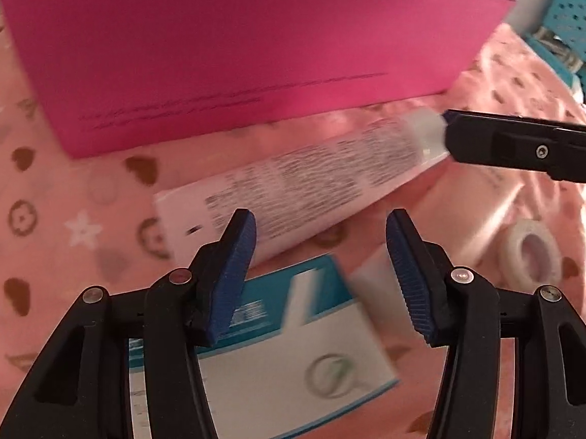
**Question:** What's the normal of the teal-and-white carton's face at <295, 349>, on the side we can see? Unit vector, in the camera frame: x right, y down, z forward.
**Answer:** (0.18, -0.40, -0.90)

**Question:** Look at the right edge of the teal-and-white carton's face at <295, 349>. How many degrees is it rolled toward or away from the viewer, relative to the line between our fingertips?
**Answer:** 14° away from the viewer

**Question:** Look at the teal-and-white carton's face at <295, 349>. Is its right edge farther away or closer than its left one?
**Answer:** farther away

